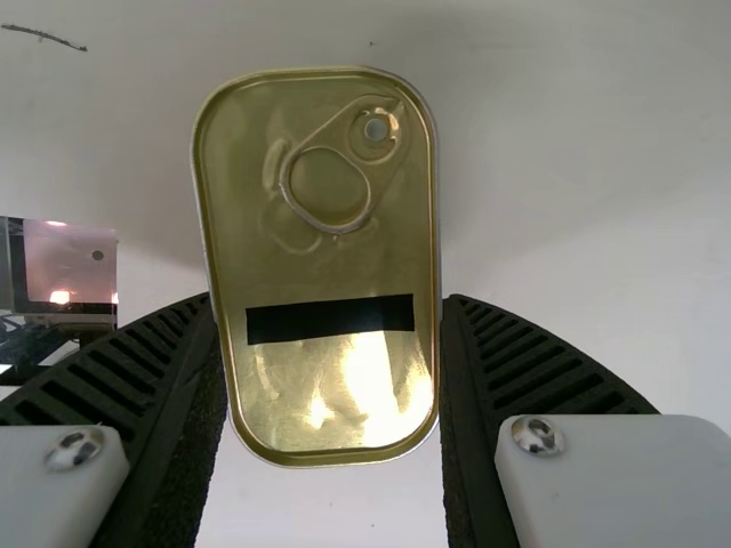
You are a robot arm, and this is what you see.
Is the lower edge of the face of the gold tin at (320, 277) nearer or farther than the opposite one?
farther
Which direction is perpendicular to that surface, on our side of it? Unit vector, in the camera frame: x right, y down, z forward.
x=0.04, y=0.18, z=-0.98
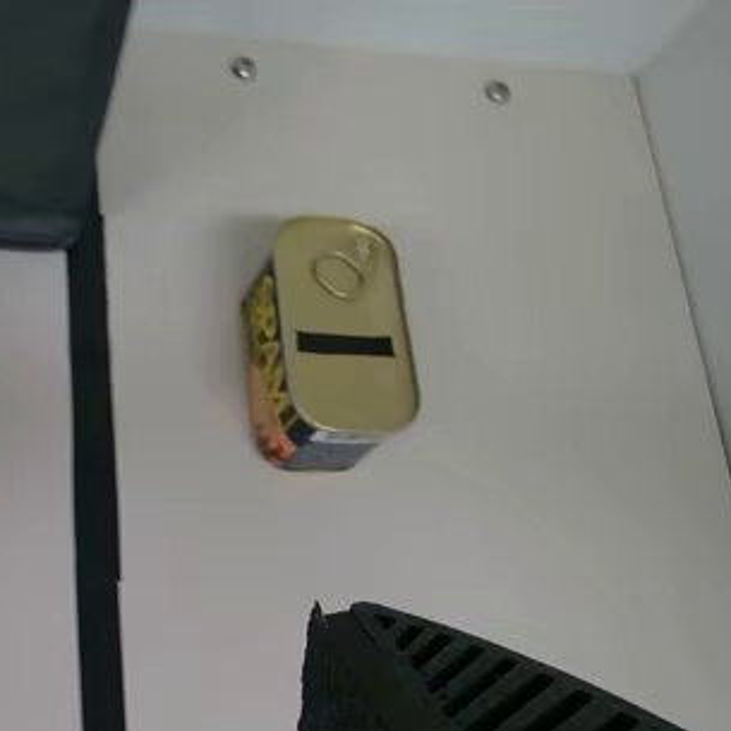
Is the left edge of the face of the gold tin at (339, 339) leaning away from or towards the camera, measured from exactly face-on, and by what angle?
towards by 24°
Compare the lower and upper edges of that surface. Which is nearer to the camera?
lower
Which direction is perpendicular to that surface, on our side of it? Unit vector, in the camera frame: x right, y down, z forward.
x=0.38, y=-0.45, z=-0.81
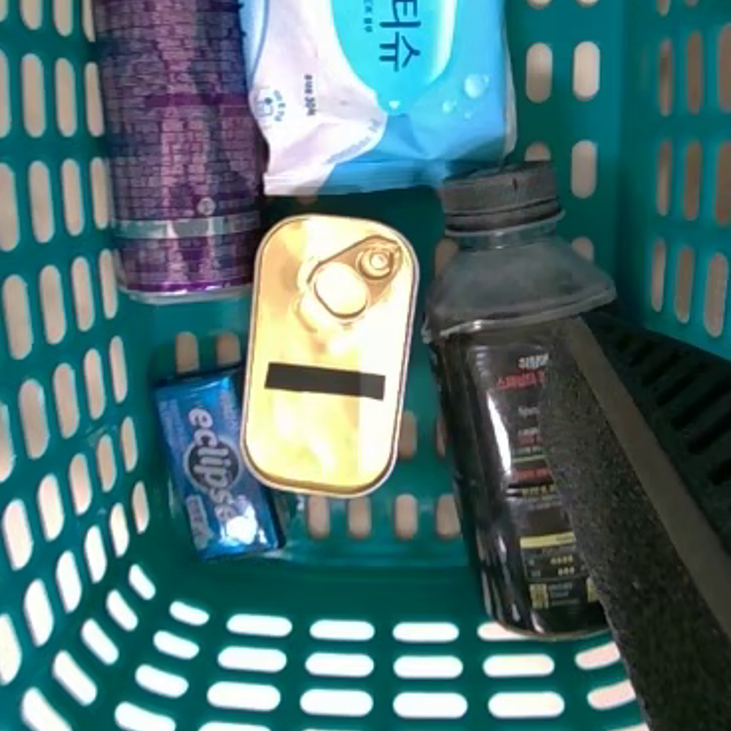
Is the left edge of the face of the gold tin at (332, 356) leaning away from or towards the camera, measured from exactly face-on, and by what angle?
away by 4°
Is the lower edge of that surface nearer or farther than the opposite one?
farther
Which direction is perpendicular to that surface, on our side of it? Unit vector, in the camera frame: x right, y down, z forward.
x=-0.02, y=0.26, z=-0.97
